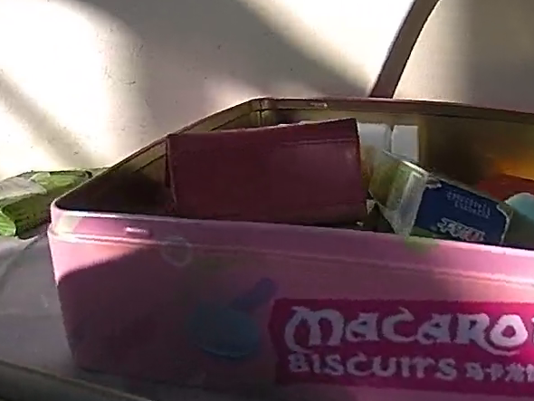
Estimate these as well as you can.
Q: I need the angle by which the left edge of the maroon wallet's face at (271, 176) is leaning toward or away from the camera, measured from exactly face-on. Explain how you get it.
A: Normal (right, down, forward): x=0.22, y=0.01, z=-0.97
Result: Toward the camera by 13 degrees
